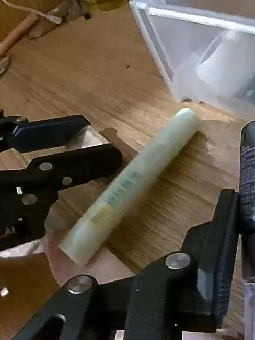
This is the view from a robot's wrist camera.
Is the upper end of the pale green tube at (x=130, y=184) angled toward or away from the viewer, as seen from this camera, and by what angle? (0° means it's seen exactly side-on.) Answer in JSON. {"direction": "away", "degrees": 14}
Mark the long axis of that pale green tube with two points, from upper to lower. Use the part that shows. (x=194, y=113) and (x=70, y=258)
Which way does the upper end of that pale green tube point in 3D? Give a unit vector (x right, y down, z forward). [0.66, -0.71, 0.25]
